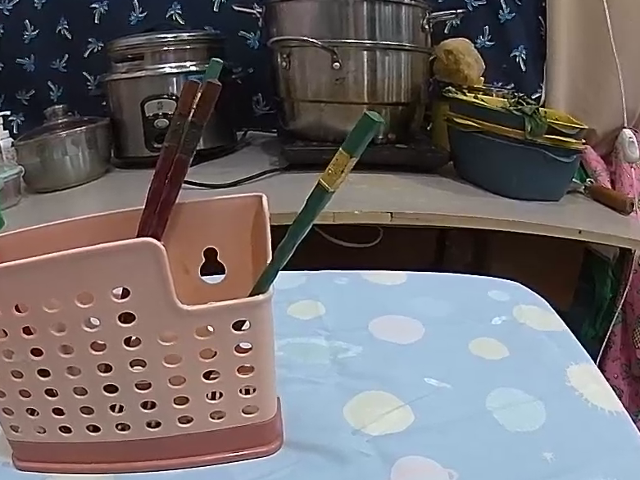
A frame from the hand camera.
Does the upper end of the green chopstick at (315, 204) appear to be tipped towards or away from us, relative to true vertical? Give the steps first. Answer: Ends: upper (376, 112); lower (255, 298)
Axis, lower to upper (right, down, forward): (0.48, -0.70, -0.53)
Up: (-0.01, -0.93, -0.36)
Result: towards
